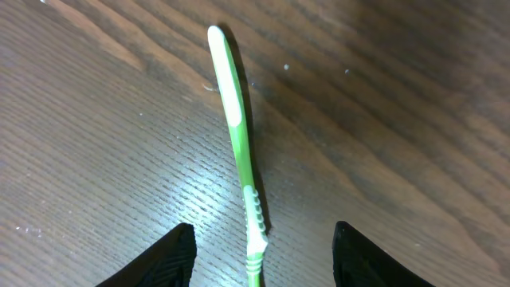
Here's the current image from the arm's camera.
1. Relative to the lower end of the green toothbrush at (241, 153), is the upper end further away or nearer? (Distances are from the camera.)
Nearer.
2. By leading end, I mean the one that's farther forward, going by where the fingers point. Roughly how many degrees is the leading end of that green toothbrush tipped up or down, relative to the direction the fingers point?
Up by 72 deg.
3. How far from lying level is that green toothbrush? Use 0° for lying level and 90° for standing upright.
2 deg.
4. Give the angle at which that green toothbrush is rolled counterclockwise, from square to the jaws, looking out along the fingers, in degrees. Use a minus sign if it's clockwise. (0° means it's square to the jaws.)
11
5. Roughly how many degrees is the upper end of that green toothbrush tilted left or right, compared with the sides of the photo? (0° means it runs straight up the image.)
Left by 10 deg.
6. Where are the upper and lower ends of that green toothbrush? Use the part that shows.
(218, 25) and (266, 284)
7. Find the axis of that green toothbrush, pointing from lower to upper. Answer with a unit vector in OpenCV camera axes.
(-0.17, -0.98, -0.14)
